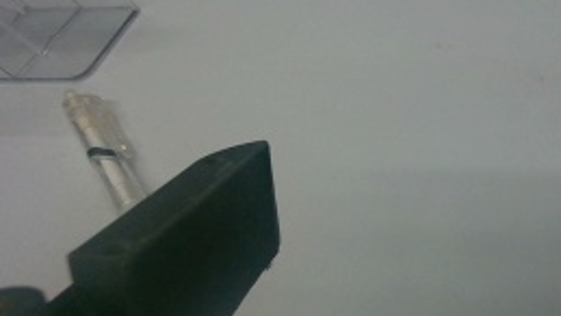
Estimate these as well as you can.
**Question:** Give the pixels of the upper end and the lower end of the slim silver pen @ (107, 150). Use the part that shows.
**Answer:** (78, 89) and (135, 207)

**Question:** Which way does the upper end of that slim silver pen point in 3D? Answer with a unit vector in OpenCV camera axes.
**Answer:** [-0.45, -0.59, 0.67]

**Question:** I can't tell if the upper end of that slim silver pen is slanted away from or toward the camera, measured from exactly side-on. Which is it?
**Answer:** Away from the camera

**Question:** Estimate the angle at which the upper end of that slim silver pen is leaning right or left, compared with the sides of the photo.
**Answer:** Left by 26 degrees

